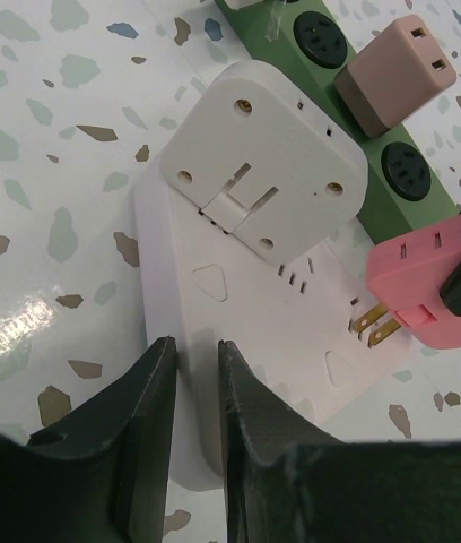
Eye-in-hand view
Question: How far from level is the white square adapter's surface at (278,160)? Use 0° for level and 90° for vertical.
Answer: 77 degrees.

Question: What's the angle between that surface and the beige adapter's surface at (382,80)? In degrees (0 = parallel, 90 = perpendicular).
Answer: 26 degrees.

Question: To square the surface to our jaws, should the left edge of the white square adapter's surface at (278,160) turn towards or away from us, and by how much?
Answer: Turn it 18 degrees towards us.

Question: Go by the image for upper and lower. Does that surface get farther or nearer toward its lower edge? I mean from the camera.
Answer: Farther.

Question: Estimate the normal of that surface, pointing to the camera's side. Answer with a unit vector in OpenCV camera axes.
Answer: (-0.28, 0.70, -0.66)

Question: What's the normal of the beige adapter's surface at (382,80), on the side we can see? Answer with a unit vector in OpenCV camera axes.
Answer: (-0.66, 0.47, -0.58)

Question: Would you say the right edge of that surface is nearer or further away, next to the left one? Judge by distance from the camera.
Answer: Nearer.

